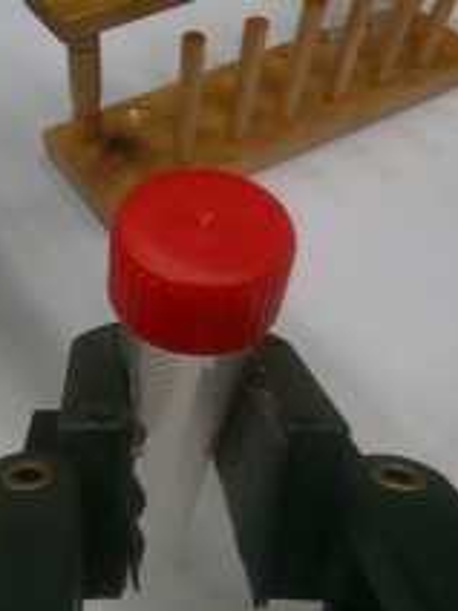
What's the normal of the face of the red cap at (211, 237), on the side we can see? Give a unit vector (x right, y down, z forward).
x=0.10, y=-0.63, z=-0.77
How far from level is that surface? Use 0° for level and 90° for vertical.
2°.
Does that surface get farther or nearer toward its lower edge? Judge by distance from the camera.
Nearer.
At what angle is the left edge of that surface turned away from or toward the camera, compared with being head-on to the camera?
5° toward.
